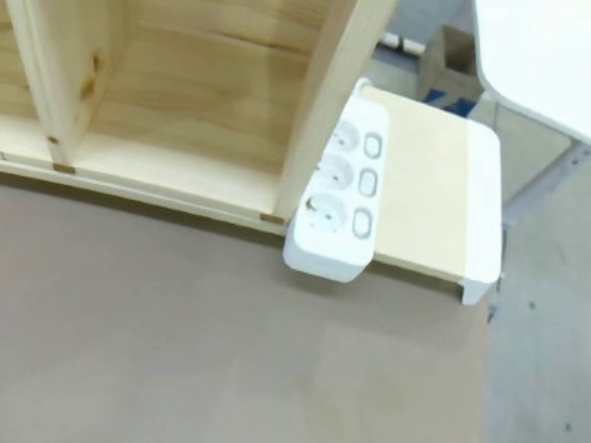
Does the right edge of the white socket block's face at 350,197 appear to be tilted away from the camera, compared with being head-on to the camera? yep
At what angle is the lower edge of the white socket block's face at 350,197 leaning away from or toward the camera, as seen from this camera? 32° toward the camera
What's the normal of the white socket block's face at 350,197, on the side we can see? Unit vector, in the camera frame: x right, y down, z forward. x=0.18, y=-0.47, z=-0.86
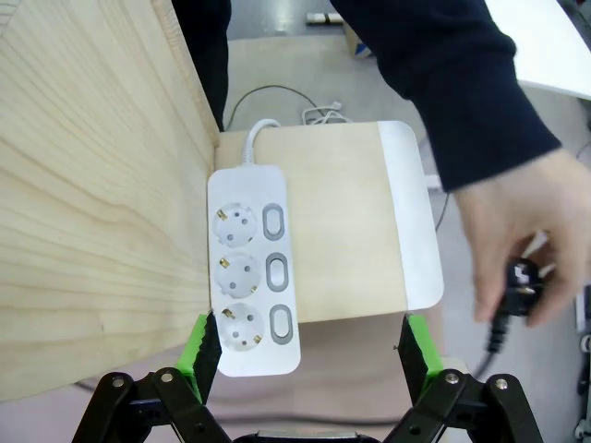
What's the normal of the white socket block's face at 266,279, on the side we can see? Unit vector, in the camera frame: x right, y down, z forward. x=0.01, y=-0.26, z=-0.97
